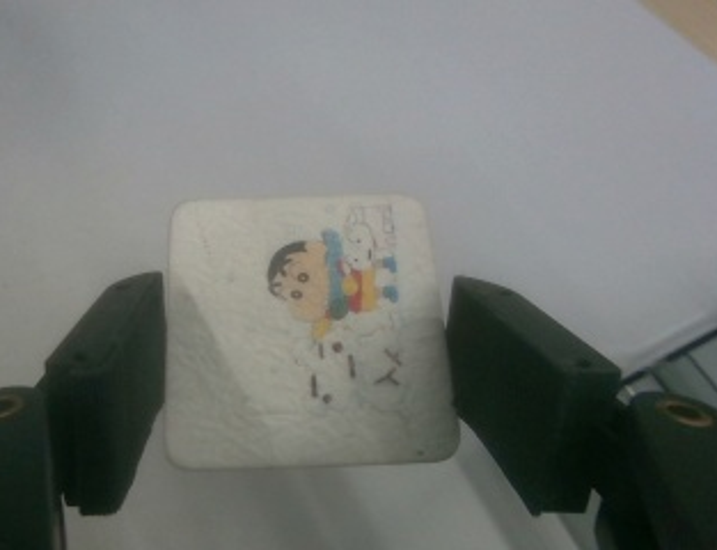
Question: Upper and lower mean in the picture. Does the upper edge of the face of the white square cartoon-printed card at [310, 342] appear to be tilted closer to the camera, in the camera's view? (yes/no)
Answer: no

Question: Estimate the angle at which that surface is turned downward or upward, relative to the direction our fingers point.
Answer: 35° up

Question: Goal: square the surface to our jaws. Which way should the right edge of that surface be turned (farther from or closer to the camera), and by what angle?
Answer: turn it 2° farther from the camera

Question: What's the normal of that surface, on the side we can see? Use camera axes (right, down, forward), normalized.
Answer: [0.16, -0.29, -0.94]

